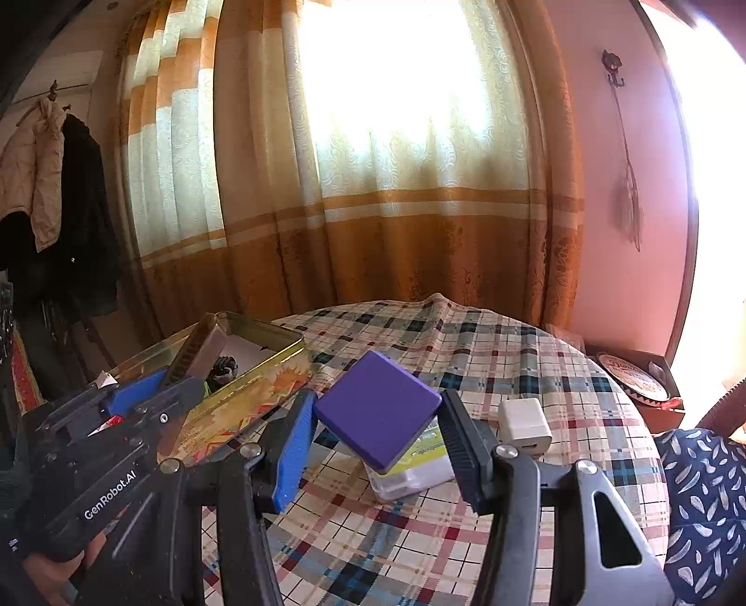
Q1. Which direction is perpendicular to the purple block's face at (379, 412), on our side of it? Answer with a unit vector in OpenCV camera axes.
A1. [-0.06, -0.64, -0.77]

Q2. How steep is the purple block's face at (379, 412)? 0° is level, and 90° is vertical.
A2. 29 degrees.

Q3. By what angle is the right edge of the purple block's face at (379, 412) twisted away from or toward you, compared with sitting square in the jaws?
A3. Toward me by 3 degrees.

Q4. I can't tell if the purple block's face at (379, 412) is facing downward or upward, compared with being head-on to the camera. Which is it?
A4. Upward.

